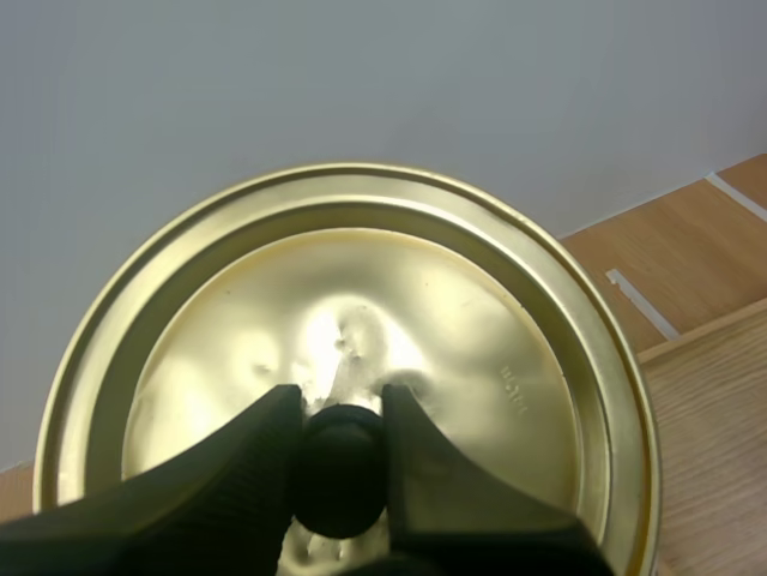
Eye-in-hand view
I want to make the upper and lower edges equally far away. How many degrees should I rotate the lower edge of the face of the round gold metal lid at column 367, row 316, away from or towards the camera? Turn it away from the camera by 6 degrees
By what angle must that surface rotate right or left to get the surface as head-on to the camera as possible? Turn it right by 4 degrees
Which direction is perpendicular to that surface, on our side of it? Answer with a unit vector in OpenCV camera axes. [-0.04, -0.16, -0.99]
